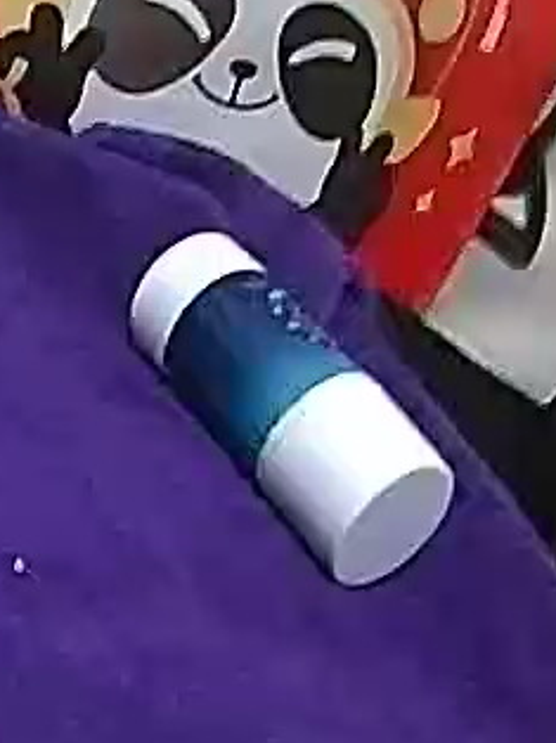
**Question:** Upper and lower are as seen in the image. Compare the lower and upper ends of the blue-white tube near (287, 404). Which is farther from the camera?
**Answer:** the upper end

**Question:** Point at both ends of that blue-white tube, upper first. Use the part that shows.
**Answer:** (153, 258) and (411, 560)

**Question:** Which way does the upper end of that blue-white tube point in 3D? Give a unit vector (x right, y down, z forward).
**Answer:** [-0.61, -0.64, 0.47]

